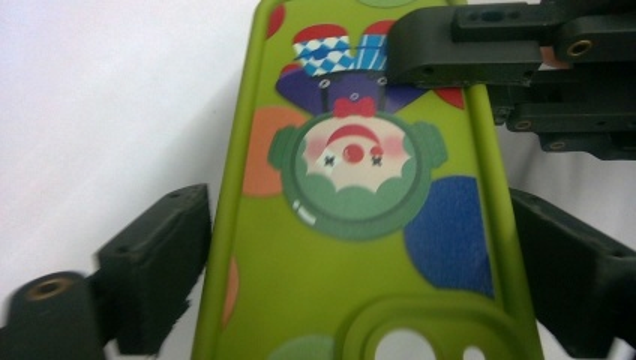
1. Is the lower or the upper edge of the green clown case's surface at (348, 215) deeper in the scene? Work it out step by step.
Normal (right, down, forward): (-0.11, -0.39, -0.91)
Result: The upper edge
